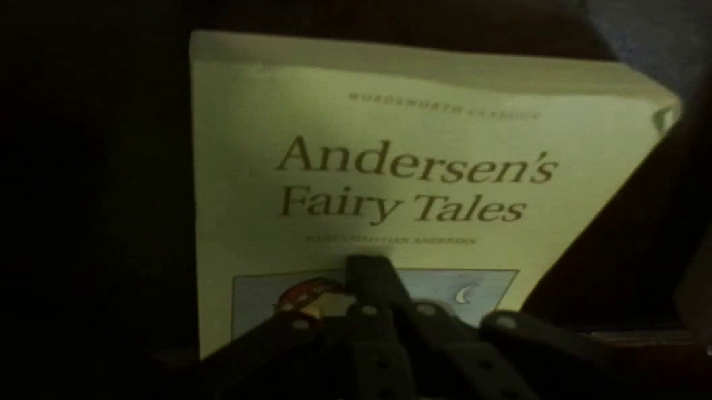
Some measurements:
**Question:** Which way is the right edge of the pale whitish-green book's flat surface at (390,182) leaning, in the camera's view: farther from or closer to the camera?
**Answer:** farther from the camera

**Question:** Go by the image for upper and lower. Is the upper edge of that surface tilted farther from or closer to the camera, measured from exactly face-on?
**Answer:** closer to the camera

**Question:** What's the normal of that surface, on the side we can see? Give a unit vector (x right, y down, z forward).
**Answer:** x=0.16, y=0.64, z=-0.75

